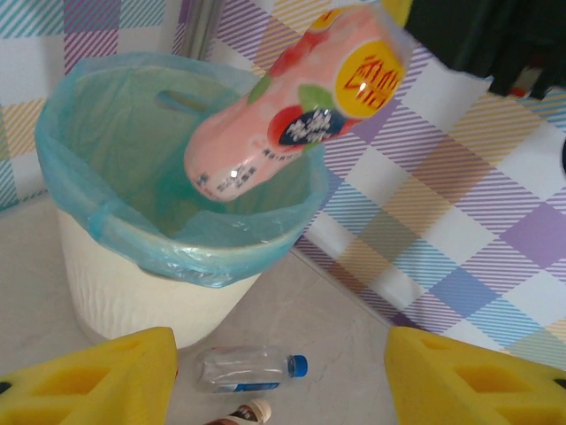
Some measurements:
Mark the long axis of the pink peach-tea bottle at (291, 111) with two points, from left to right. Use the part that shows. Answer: (195, 186) and (402, 26)
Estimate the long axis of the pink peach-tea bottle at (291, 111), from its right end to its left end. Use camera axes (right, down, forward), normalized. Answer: (-0.75, 0.45, 0.48)
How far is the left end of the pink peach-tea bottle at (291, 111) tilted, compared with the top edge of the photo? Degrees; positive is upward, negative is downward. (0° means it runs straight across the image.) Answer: -38
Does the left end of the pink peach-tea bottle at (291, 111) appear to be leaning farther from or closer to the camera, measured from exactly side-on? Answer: farther
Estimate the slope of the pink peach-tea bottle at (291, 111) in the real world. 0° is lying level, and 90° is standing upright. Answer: 65 degrees
